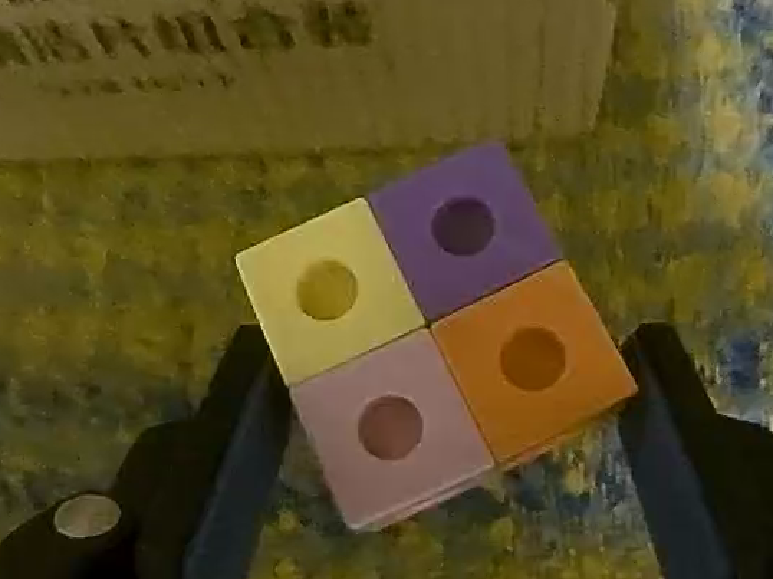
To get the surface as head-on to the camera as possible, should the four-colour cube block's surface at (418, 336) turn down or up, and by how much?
turn it down by 13 degrees

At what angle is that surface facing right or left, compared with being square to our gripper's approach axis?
left by 5 degrees

